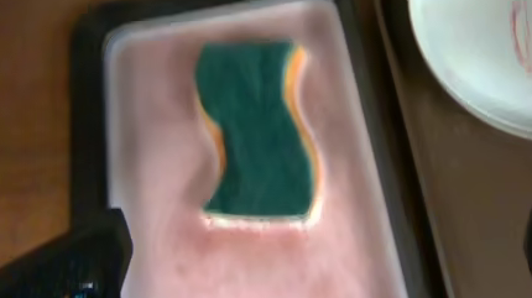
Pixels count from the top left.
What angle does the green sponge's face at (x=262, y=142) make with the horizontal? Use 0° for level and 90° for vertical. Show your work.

Normal (right, down, forward): x=-0.13, y=-0.20, z=-0.97
Up: x=-0.17, y=-0.19, z=-0.97
Result: 2 degrees

